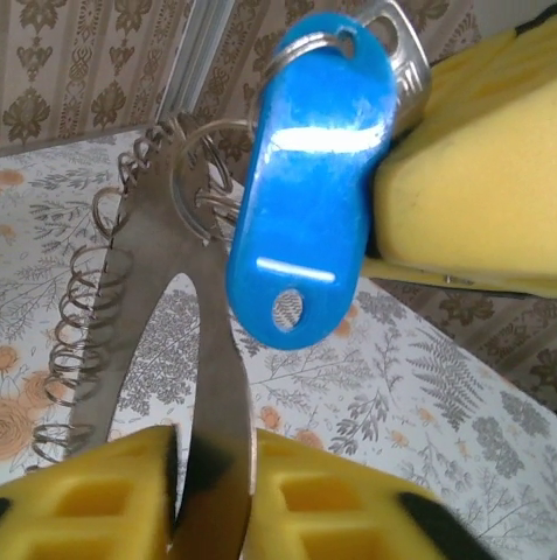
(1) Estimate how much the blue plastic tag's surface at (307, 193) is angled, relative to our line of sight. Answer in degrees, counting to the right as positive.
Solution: 29
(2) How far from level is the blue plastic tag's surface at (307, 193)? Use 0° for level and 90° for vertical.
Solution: 53 deg
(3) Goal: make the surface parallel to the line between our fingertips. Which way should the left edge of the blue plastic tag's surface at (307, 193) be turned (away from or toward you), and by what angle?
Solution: turn it away from me by 15 deg
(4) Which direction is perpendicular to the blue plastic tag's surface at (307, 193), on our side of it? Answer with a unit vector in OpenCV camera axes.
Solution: [0.42, 0.12, -0.90]
